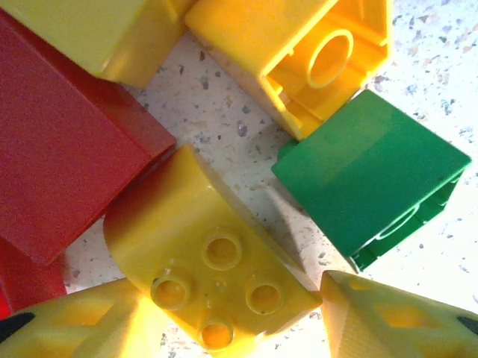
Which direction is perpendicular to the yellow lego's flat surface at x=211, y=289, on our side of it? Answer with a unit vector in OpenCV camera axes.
(0.15, 0.24, -0.96)
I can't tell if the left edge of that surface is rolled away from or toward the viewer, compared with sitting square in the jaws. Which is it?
Toward the viewer
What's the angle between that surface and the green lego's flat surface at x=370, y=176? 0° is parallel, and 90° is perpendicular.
49 degrees
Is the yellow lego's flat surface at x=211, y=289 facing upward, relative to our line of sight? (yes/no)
No
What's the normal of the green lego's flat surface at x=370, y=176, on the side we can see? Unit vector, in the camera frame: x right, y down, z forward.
(-0.39, -0.37, -0.84)
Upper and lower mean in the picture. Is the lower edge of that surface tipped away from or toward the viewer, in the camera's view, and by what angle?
22 degrees toward the viewer
